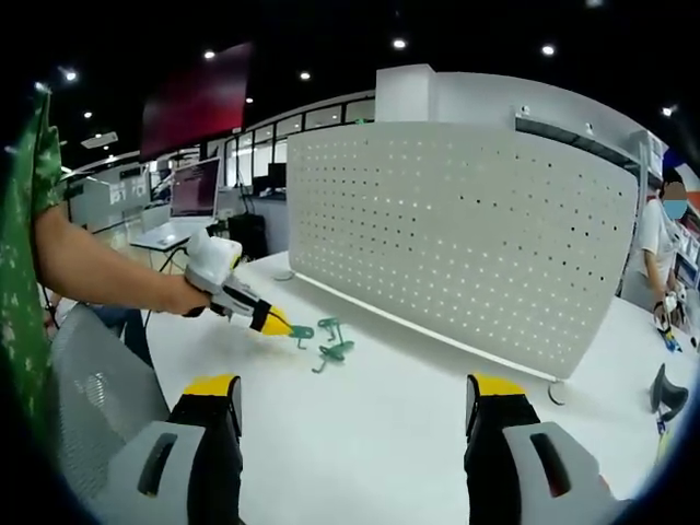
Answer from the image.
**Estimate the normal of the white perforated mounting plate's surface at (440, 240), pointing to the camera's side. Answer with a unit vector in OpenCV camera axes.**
(-0.62, 0.27, -0.73)

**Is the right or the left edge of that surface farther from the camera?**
The left edge

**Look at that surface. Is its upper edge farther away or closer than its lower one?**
Closer

